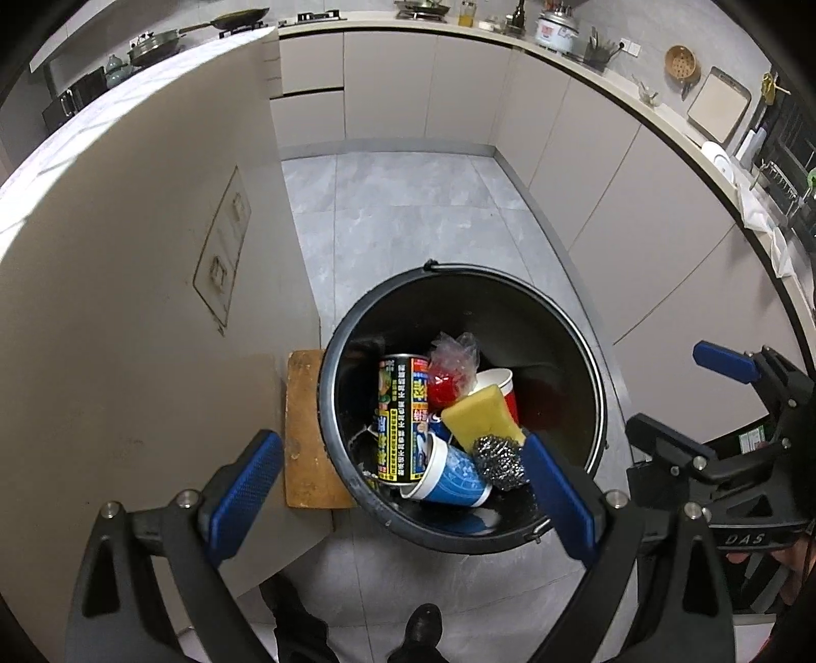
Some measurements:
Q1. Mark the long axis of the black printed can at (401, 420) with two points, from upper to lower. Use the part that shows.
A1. (400, 354) and (402, 487)

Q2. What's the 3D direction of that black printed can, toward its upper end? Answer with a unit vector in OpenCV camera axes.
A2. [-0.02, -0.96, 0.28]

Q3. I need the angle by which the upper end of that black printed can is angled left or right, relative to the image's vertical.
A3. 1° left.

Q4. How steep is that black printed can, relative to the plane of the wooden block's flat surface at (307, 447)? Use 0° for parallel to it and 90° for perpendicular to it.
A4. 13°.

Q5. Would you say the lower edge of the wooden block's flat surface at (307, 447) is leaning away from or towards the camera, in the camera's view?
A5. Towards the camera.

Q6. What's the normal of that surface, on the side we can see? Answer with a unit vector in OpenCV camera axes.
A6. [0.08, -0.49, -0.87]

